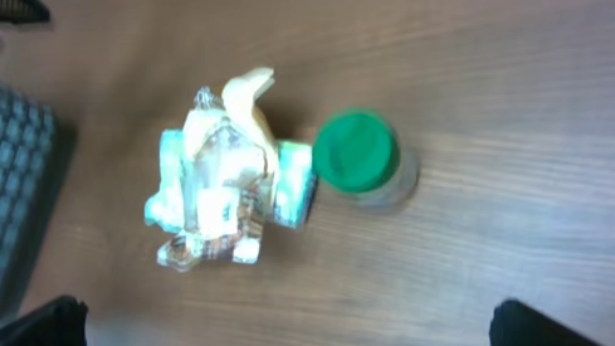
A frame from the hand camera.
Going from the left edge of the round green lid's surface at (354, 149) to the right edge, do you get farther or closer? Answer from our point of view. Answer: closer
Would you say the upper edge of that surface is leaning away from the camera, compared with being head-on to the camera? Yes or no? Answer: yes
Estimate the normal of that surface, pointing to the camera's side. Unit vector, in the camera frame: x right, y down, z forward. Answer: [-0.45, -0.27, -0.85]
